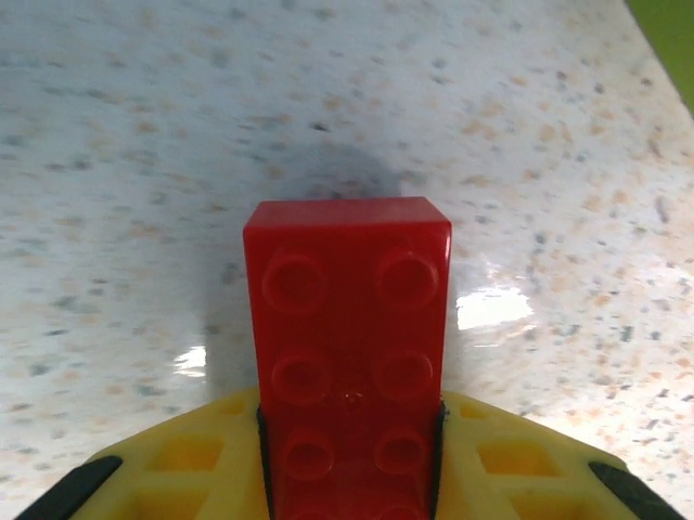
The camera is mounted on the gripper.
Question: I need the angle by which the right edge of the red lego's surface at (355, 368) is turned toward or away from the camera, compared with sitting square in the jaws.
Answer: Away from the camera by 2°.

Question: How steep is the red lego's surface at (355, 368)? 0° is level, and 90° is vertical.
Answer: 2°.

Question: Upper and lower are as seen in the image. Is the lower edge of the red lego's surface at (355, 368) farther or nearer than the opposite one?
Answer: Farther.

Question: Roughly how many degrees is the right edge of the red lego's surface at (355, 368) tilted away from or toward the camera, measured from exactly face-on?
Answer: Away from the camera by 3°.

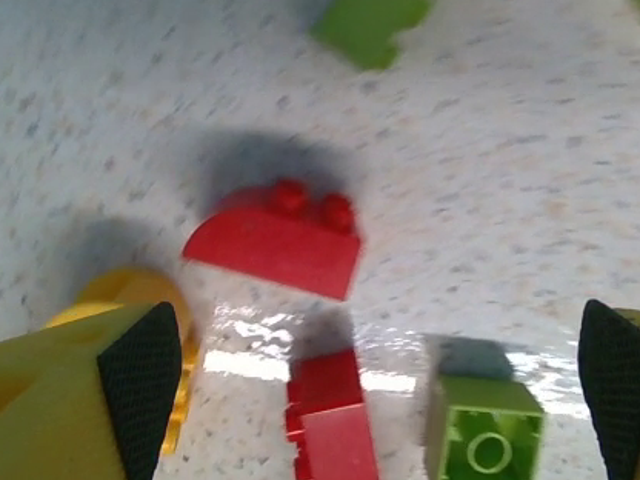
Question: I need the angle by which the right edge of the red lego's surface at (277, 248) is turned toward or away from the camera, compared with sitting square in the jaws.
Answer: Away from the camera by 7°.

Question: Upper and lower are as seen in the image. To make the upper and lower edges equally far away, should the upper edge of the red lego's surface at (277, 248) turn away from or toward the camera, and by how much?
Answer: Turn it away from the camera by 18°.

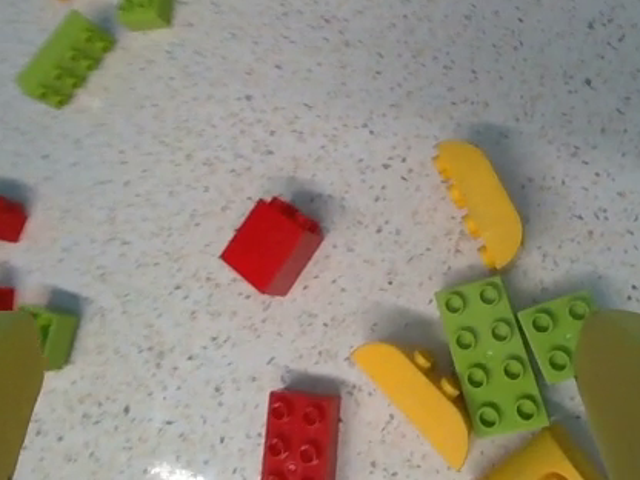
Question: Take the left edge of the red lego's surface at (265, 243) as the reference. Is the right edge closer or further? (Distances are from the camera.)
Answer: Closer.

